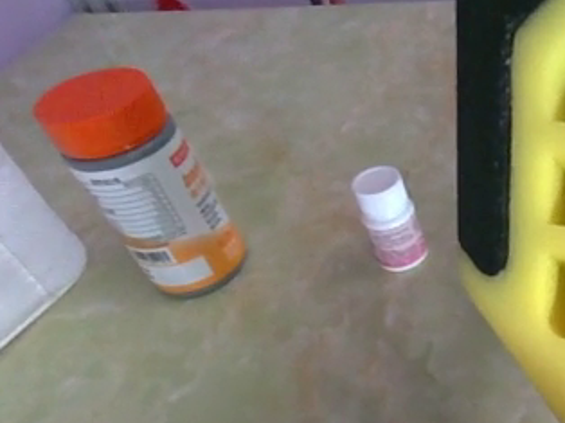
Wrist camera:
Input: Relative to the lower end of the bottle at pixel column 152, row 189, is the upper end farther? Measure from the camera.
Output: no
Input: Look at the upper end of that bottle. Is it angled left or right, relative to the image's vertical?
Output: left
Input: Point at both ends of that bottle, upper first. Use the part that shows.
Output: column 77, row 76 and column 217, row 287
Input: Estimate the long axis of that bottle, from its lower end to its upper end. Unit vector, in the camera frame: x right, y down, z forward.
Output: (-0.36, -0.79, -0.49)
